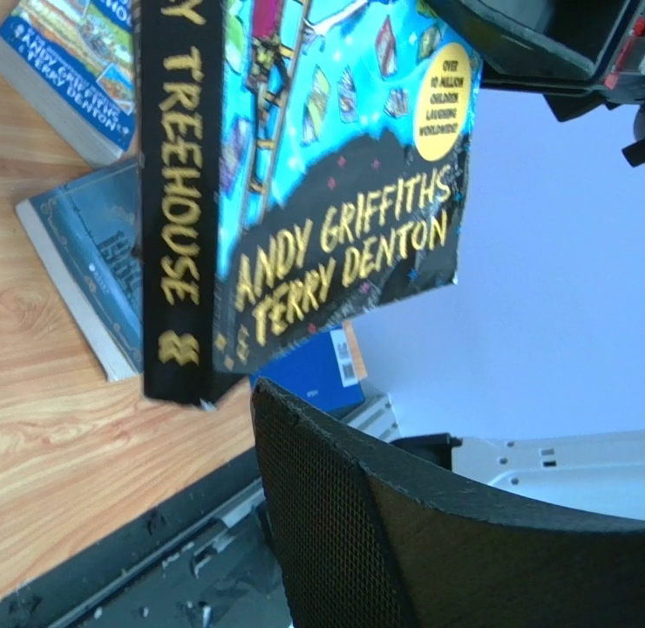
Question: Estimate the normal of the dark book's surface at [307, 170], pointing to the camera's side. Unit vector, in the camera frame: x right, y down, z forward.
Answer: (0.87, 0.22, -0.45)

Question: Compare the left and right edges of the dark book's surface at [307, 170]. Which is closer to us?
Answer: Left

